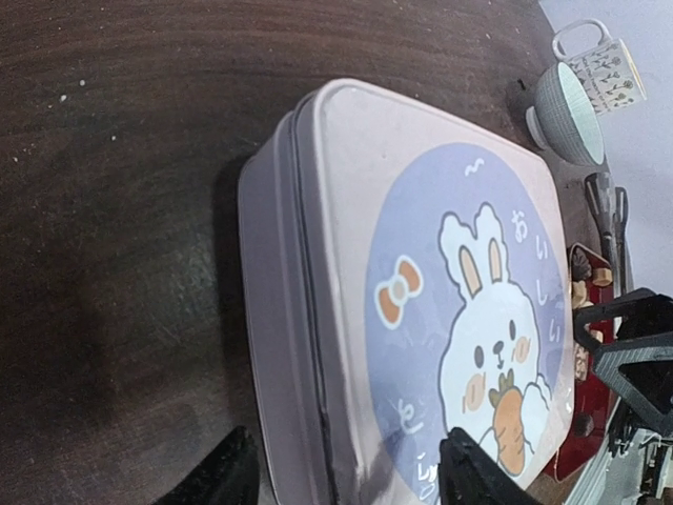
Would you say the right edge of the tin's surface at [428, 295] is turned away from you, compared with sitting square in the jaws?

Yes

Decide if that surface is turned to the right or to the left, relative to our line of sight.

Right

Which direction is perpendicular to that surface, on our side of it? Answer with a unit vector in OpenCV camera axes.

[0.55, -0.14, -0.82]

